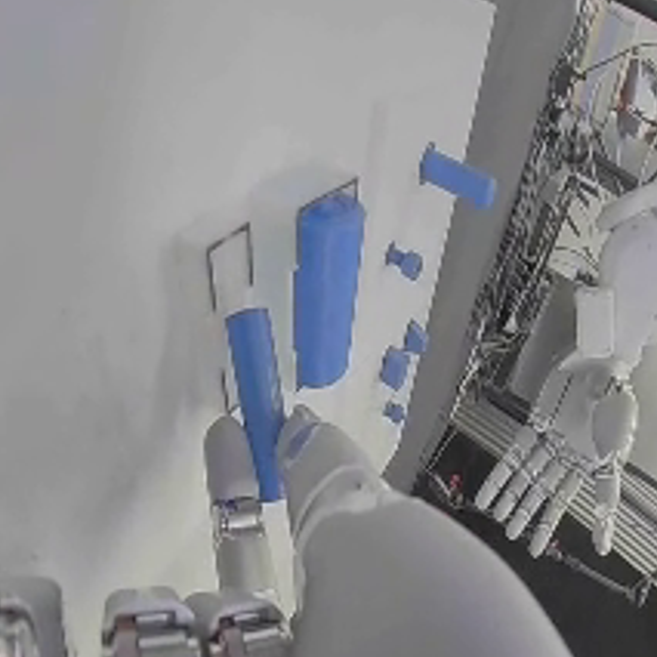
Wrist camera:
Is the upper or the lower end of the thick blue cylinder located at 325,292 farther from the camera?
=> the lower end
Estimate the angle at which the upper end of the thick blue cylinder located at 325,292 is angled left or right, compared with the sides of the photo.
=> right by 2 degrees
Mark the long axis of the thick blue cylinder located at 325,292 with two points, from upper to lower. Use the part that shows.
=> 329,193 and 321,388
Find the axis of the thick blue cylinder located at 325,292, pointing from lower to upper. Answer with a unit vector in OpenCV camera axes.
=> (0.05, -0.83, -0.55)
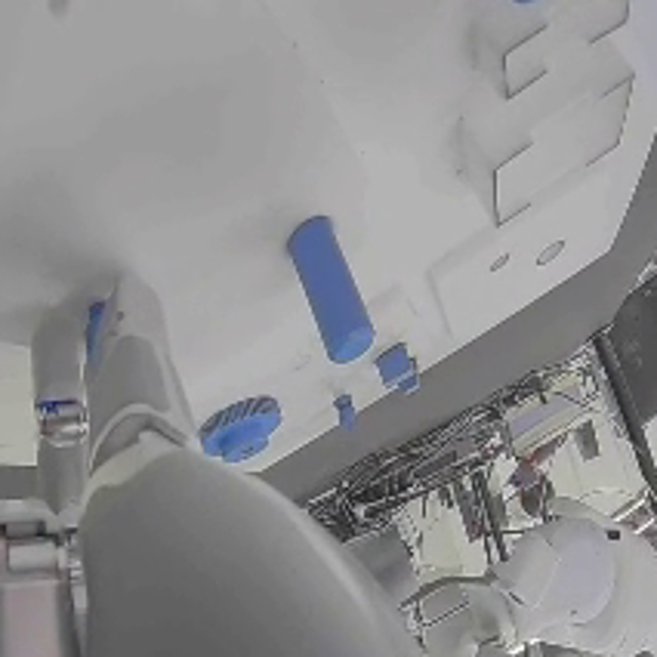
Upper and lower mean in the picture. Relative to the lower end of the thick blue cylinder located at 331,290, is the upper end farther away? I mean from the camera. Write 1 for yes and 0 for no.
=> 1
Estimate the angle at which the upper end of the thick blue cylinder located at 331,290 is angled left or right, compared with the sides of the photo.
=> left by 22 degrees
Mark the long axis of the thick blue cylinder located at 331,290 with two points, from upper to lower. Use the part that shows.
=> 303,225 and 357,356
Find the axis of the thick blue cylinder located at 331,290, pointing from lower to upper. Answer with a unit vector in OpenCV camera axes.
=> (-0.39, -0.83, 0.41)
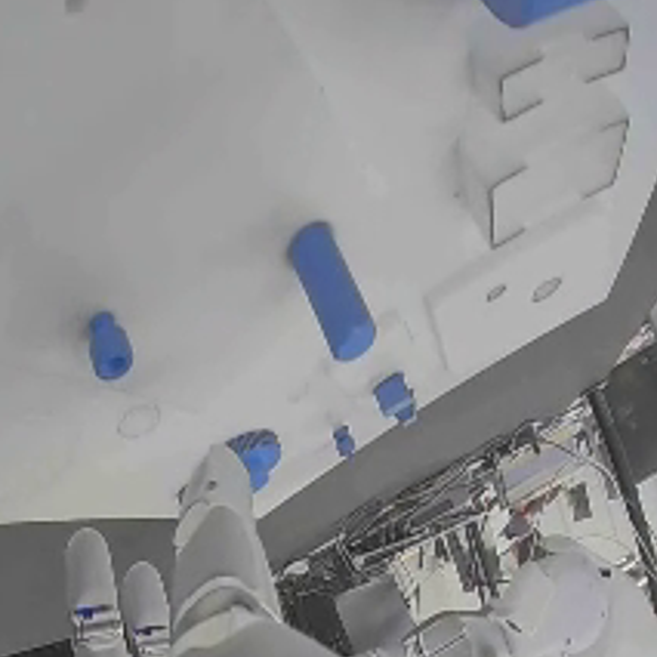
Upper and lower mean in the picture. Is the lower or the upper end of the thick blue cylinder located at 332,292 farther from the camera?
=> the upper end
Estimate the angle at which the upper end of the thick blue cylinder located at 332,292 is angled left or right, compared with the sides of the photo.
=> left by 25 degrees
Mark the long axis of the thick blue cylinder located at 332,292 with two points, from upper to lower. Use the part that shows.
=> 302,229 and 359,355
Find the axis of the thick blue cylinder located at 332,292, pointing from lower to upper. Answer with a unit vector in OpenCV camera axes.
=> (-0.40, -0.78, 0.48)
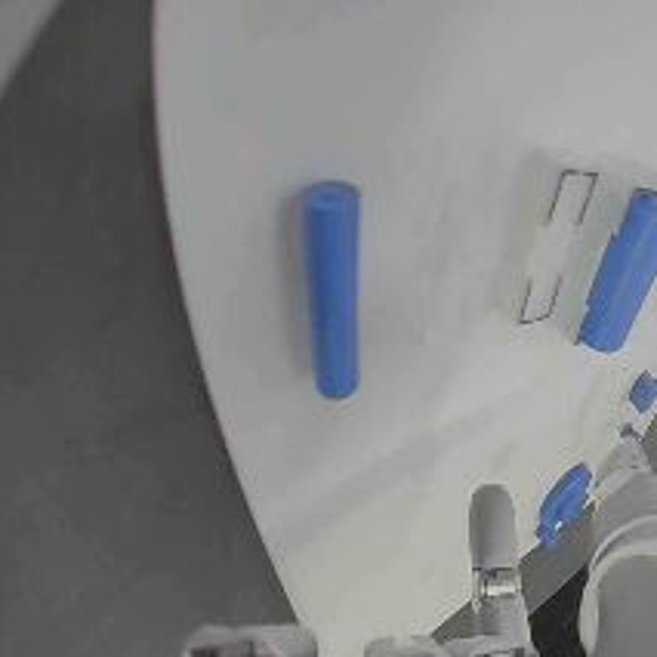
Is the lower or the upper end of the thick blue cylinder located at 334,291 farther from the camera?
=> the lower end
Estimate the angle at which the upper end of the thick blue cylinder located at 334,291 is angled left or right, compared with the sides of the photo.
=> 0 degrees
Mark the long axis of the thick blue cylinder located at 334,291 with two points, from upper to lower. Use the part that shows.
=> 336,182 and 337,397
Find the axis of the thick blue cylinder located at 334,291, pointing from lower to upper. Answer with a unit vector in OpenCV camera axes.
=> (-0.06, -0.82, -0.57)
